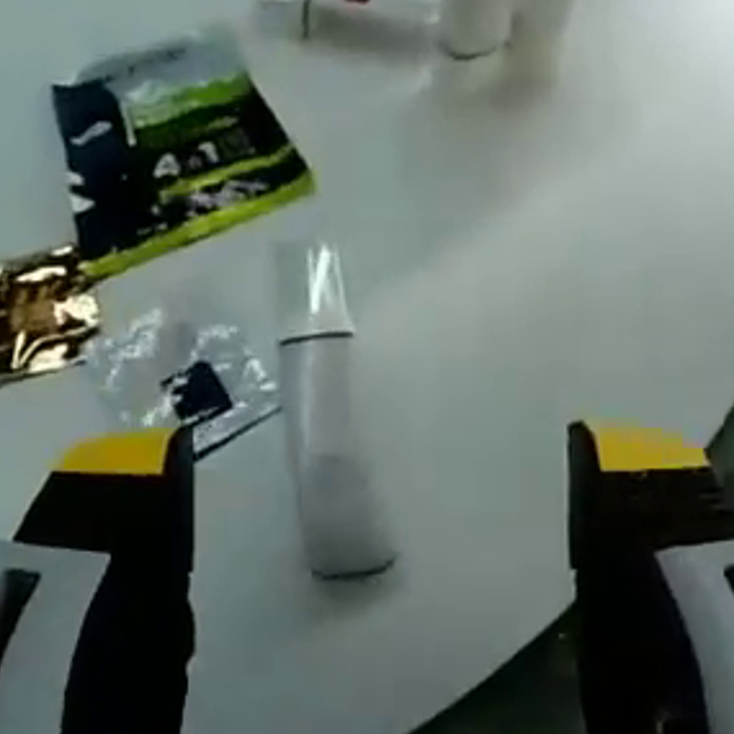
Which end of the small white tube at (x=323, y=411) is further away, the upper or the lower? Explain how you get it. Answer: Ends: upper (x=304, y=243); lower (x=345, y=577)
Axis, lower to upper (right, down, forward): (-0.15, -0.91, 0.39)
Result: upper
